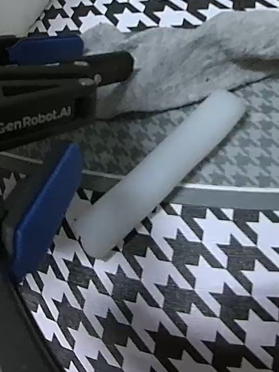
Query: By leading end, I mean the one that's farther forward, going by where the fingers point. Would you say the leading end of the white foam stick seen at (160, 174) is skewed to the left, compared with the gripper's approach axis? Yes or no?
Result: no
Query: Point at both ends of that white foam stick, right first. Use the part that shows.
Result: (237, 95) and (82, 248)
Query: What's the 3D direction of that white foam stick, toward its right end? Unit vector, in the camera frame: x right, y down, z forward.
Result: (0.71, -0.70, 0.03)
